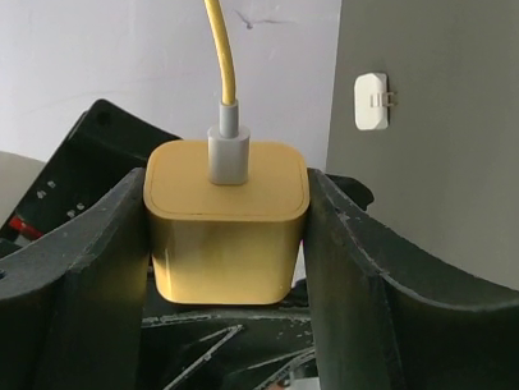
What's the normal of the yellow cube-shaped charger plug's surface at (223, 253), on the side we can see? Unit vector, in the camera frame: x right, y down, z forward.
x=0.03, y=0.72, z=-0.70
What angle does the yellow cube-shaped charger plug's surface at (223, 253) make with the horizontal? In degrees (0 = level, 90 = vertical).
80 degrees.
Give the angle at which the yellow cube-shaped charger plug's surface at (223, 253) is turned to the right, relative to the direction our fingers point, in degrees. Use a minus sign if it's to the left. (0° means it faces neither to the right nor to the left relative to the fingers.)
0
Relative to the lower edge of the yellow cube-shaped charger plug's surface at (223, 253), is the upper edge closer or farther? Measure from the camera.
Closer.
